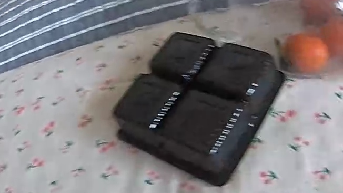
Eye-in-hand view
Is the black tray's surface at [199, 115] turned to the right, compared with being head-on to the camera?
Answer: No
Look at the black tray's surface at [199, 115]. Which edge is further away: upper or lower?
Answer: Upper
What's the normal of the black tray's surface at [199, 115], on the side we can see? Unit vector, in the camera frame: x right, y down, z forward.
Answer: [-0.32, -0.60, -0.73]
